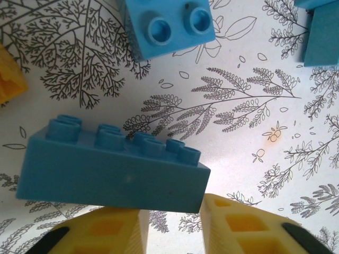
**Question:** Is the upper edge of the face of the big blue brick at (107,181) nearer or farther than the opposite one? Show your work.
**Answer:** Normal (right, down, forward): x=0.33, y=0.23, z=-0.91
Result: Nearer.

